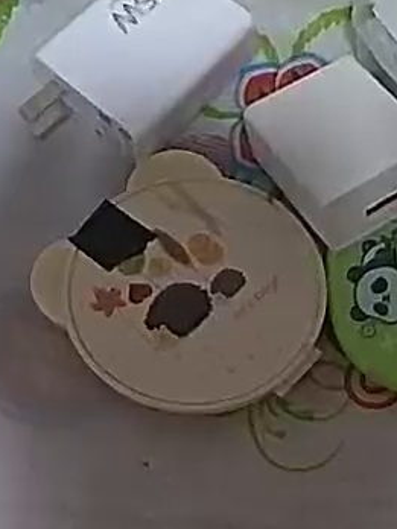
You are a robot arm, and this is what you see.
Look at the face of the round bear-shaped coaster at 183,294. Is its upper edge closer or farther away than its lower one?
farther away
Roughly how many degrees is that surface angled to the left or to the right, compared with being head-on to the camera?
5 degrees to the left
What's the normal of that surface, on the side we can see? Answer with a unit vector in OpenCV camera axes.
[-0.06, -0.29, -0.96]
